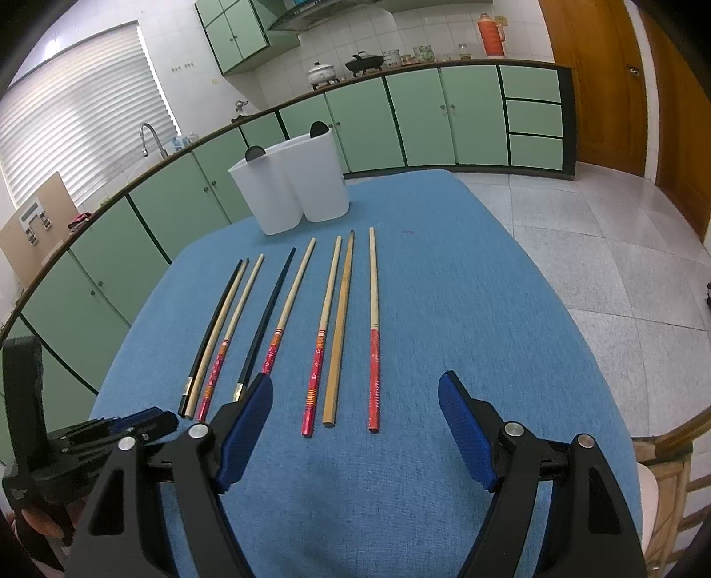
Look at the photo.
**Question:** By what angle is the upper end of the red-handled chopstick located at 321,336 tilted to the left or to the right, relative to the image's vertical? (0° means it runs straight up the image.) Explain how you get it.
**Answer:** Ends: upper 339,235; lower 306,437
Result: to the right by 10°

